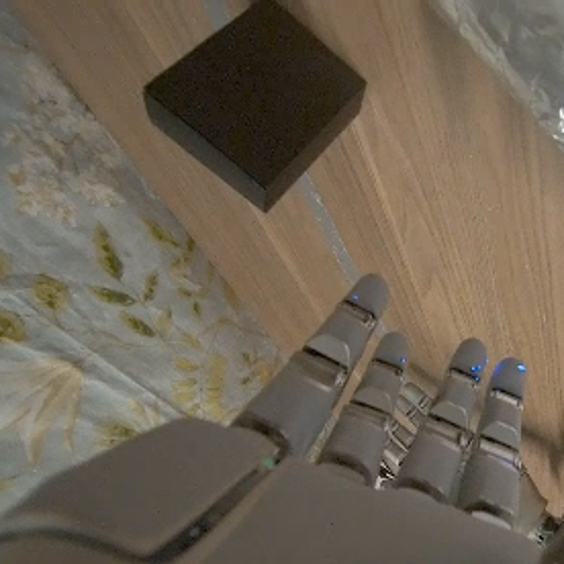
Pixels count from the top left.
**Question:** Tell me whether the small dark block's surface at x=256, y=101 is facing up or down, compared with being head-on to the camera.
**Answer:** Up

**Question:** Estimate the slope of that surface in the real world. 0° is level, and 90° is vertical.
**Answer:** 88°

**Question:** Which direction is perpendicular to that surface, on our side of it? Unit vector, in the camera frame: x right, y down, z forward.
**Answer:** (0.06, -0.46, -0.89)

